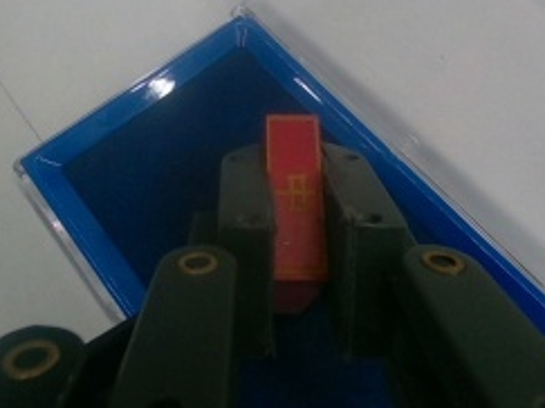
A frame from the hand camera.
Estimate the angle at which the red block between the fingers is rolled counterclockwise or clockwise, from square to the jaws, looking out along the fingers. 2 degrees counterclockwise
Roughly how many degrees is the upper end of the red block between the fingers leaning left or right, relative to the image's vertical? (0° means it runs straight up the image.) 4 degrees left
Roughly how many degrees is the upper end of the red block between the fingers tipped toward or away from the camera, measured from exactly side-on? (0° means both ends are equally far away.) 20 degrees away from the camera
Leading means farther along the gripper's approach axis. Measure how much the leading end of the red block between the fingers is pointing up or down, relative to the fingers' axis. 47 degrees up
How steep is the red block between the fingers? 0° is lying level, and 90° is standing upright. 1 degree
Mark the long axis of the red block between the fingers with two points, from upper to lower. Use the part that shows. (290, 114) and (303, 312)
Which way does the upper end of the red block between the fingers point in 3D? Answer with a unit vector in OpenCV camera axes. (-0.04, -0.94, 0.34)
